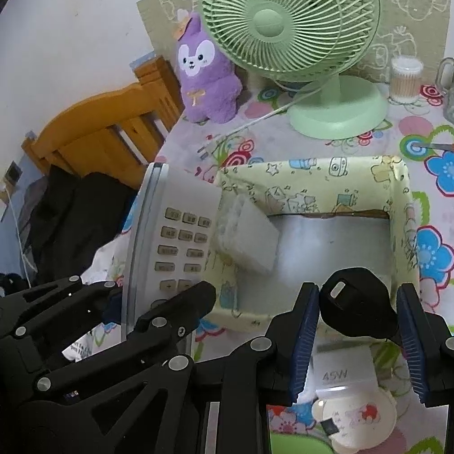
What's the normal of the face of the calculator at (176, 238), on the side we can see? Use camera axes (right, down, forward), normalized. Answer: [0.72, 0.21, -0.66]
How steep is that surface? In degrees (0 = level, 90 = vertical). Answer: 84°.
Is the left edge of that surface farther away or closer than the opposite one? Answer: Closer.
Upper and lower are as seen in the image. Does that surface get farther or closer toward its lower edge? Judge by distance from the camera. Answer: Farther.
